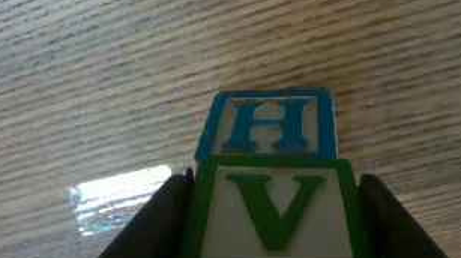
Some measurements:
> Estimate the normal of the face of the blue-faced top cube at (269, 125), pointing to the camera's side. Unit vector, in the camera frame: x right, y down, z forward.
x=-0.04, y=-0.83, z=-0.55
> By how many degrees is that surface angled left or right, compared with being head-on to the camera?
left by 1°
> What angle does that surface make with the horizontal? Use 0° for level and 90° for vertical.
90°
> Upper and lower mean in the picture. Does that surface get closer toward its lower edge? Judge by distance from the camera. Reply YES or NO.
YES
